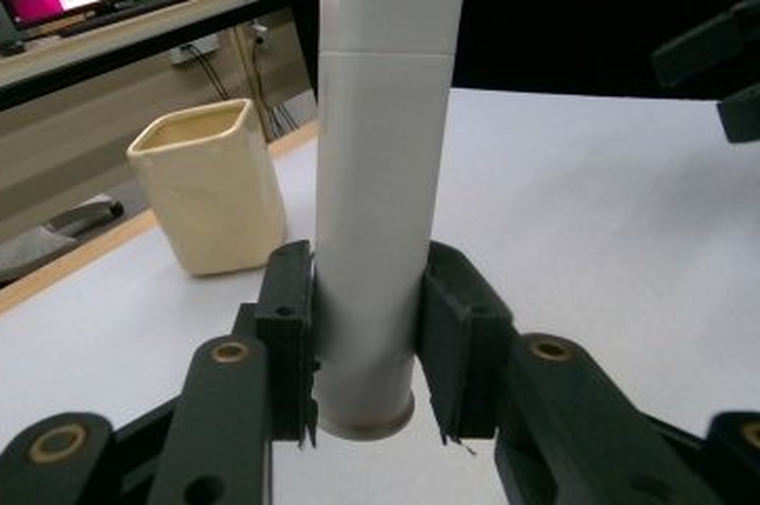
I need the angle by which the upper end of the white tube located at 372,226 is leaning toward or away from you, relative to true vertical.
Away from me by 15°.
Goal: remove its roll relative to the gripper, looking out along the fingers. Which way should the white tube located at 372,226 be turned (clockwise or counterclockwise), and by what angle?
Turn it counterclockwise by 1°.
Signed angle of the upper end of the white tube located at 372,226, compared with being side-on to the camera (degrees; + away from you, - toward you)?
-20
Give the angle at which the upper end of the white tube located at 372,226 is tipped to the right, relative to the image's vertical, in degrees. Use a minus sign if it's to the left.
4
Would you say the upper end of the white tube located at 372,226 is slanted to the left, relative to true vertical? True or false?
False.
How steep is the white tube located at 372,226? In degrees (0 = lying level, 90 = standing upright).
70°.
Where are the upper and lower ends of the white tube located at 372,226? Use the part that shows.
386,0 and 358,439
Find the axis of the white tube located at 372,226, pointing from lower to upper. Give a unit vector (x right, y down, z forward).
x=0.07, y=-0.94, z=-0.34
